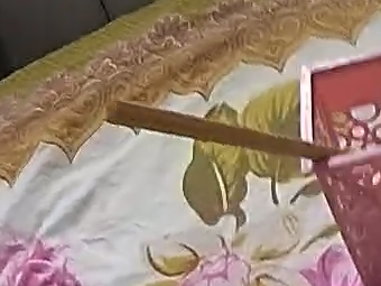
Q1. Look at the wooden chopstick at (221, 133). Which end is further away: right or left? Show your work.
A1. Ends: right (335, 155); left (108, 110)
Axis, left to right (right, down, forward): x=0.77, y=0.13, z=0.62
Result: right

